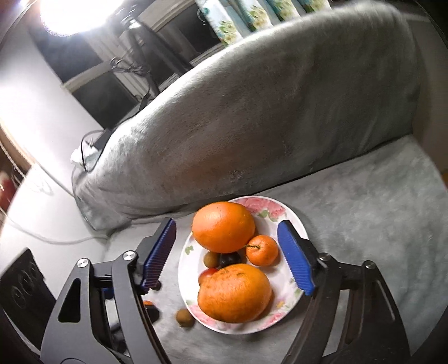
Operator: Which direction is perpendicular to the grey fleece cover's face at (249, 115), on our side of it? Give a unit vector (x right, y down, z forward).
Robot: [-0.07, 0.71, -0.70]
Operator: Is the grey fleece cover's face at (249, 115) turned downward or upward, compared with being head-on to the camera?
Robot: Down
